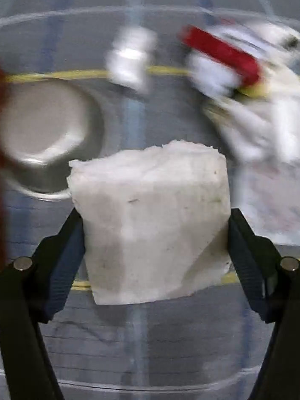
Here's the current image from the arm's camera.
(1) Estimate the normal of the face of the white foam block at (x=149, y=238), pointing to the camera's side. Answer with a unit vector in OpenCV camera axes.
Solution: (0.08, 0.24, -0.97)
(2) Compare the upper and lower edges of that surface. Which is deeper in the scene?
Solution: lower
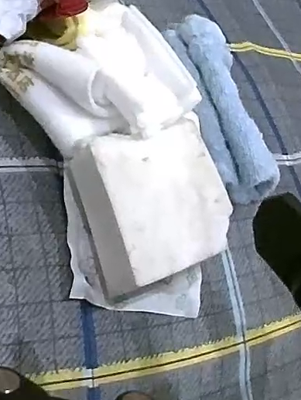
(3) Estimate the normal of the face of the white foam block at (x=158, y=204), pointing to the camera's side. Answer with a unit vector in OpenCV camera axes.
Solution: (0.50, -0.34, -0.80)
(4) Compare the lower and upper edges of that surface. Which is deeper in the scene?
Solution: upper
